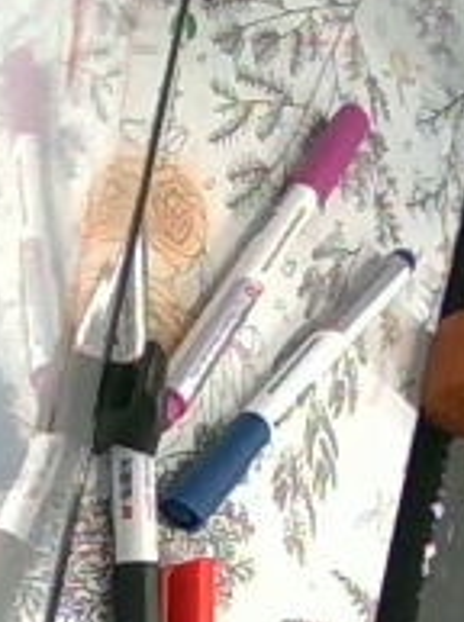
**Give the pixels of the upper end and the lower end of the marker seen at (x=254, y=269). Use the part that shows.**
(x=360, y=108) and (x=155, y=420)

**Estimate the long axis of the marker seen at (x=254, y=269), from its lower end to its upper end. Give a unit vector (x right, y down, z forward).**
(0.40, -0.62, 0.68)

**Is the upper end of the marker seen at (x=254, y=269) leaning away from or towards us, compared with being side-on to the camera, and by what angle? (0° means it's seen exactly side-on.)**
46 deg away

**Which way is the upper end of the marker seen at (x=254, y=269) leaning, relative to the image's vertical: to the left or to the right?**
right

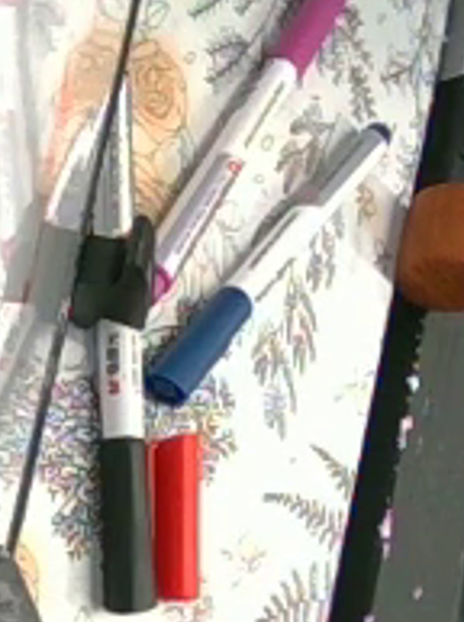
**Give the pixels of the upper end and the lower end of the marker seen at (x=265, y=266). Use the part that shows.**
(x=380, y=129) and (x=155, y=397)

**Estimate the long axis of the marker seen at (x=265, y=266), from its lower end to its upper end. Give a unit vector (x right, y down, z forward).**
(0.43, -0.53, 0.73)

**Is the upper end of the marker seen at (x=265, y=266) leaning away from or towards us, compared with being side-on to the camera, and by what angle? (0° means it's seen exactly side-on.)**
50 deg away

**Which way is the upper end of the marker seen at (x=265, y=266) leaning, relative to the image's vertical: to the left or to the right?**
right

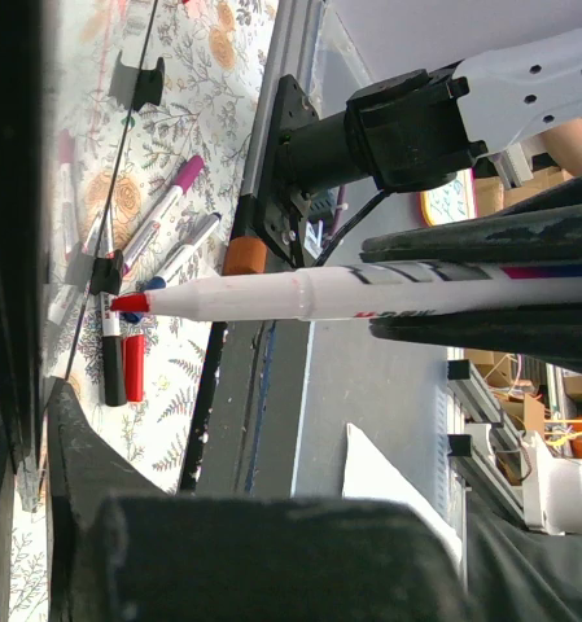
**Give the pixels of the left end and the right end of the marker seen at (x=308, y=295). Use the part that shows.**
(x=111, y=306) and (x=581, y=281)

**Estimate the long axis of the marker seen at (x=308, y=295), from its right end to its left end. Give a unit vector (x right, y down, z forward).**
(-0.93, 0.05, -0.37)

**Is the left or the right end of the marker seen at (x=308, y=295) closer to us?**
left

